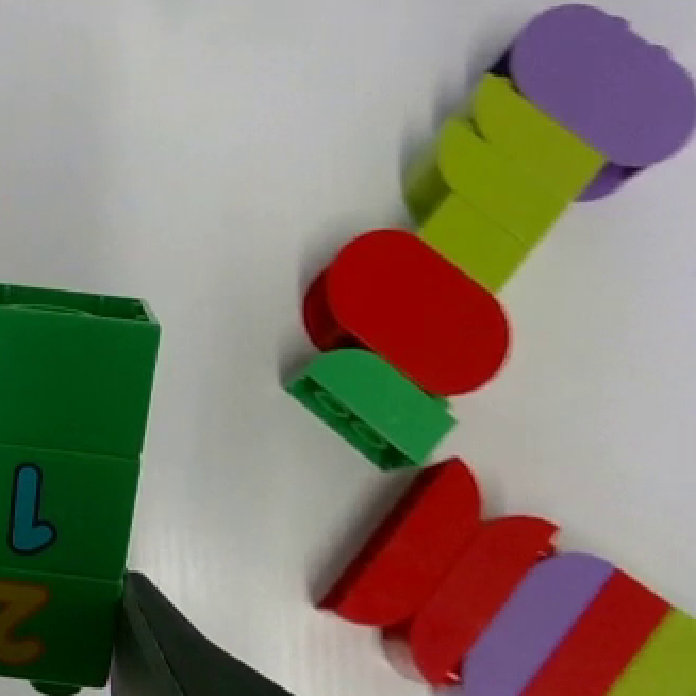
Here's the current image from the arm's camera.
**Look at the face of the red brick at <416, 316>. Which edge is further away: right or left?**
right

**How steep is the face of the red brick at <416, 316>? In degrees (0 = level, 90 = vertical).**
1°

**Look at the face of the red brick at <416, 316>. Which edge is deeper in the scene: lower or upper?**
upper

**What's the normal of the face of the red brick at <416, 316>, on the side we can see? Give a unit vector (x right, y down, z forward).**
[0.28, -0.21, -0.93]

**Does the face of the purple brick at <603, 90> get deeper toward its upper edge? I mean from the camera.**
yes

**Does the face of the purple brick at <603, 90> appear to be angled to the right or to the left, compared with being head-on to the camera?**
right

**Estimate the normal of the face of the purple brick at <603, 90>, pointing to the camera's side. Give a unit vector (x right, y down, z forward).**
[0.29, -0.21, -0.93]

